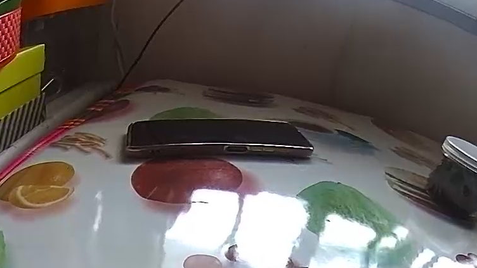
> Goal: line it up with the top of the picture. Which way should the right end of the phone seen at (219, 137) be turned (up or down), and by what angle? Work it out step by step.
Ends: right (313, 144); left (125, 140)
Result: Turn it up by 1 degree
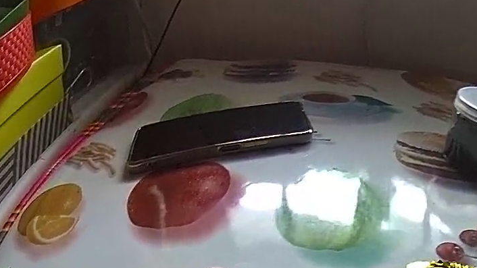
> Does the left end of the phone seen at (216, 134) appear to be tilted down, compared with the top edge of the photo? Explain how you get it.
Ends: left (123, 157); right (312, 120)
Result: Yes
